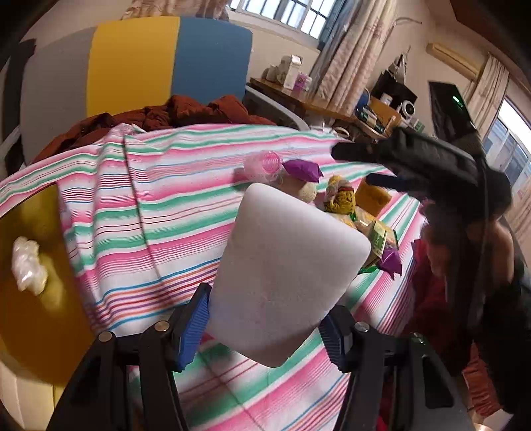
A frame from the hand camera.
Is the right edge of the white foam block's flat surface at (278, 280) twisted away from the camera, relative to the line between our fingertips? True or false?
false

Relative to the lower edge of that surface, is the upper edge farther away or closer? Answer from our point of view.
closer

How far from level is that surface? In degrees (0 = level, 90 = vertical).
64°

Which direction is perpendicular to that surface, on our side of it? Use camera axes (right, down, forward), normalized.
x=-0.27, y=0.16, z=-0.95

